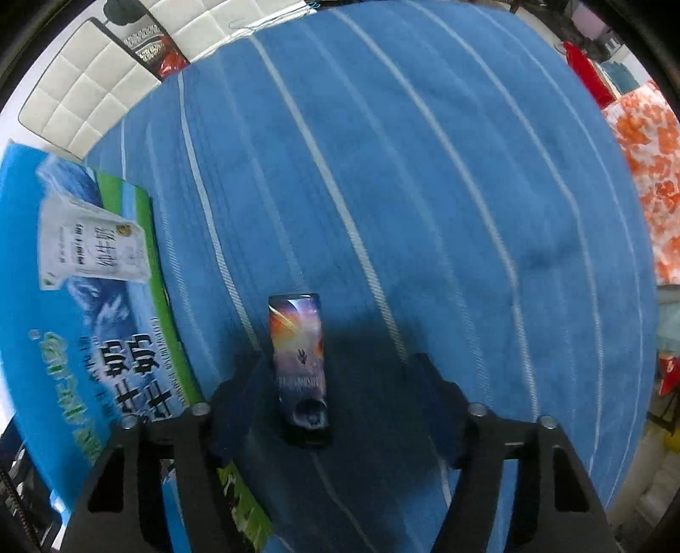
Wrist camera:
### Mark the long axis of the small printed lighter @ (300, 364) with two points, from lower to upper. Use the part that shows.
(308, 434) and (295, 293)

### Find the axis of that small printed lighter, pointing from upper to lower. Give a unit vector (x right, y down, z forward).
(0.05, 1.00, -0.03)

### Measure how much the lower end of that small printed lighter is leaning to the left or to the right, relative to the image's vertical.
to the right by 5 deg

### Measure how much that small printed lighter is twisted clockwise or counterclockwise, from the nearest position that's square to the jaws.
counterclockwise by 3 deg

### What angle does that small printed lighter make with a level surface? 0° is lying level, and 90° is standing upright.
0 deg

